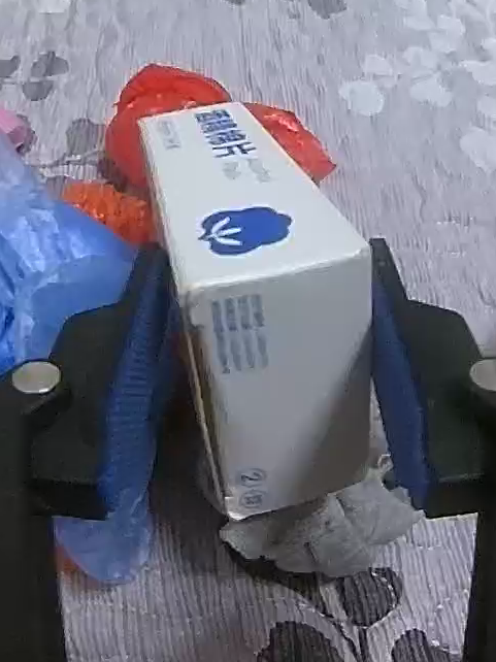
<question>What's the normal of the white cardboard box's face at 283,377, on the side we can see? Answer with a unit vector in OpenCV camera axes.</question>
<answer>x=0.22, y=0.52, z=-0.82</answer>
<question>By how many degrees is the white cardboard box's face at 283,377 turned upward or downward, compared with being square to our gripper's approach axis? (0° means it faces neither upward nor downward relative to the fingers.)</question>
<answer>upward by 4°</answer>
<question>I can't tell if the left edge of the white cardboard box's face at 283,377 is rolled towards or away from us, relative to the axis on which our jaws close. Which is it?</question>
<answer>towards us</answer>
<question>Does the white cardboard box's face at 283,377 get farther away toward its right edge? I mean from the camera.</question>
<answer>yep</answer>
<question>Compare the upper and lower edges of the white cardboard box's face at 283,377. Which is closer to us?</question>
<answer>the upper edge</answer>
